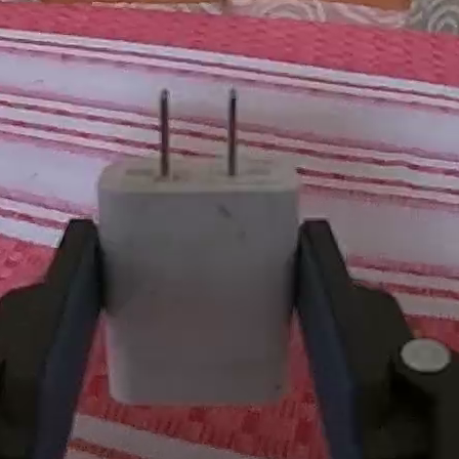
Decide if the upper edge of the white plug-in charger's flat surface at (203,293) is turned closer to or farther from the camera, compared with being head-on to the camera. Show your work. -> Normal (right, down, forward): [0.02, 0.44, -0.90]
Result: closer to the camera
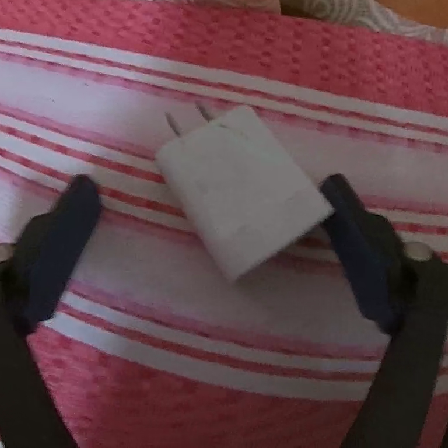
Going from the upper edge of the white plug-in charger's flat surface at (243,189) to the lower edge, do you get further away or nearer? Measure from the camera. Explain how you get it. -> Normal (right, down, forward): [-0.13, -0.18, -0.98]
Result: nearer
